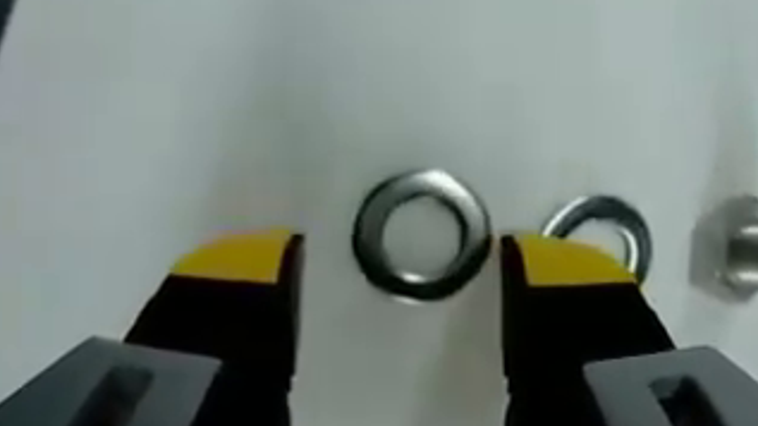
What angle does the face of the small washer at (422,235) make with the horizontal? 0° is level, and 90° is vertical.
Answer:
1°
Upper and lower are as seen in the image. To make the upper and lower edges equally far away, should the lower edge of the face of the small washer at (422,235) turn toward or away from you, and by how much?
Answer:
turn it 5° toward me
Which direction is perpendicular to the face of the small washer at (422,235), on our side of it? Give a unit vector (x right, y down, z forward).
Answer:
x=-0.04, y=0.05, z=-1.00
